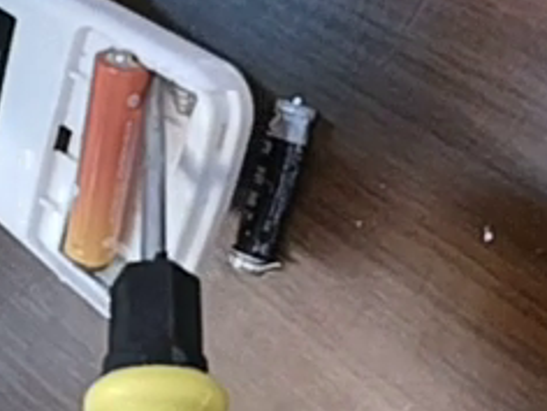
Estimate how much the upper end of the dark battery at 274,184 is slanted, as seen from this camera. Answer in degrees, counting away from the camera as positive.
-2
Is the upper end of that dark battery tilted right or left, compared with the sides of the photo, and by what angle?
16 degrees right.
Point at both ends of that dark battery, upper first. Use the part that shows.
299,96 and 249,270
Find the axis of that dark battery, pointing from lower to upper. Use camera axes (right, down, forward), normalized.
(0.28, -0.96, -0.06)
